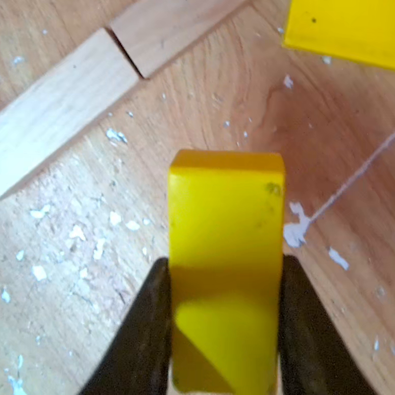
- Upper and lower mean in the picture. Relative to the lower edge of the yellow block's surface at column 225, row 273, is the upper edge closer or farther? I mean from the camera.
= Closer.
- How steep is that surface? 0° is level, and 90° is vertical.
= 2°.
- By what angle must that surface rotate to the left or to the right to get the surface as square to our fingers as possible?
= Turn it to the right by 3°.
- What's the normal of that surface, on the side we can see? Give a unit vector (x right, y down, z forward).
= x=-0.12, y=0.33, z=-0.94
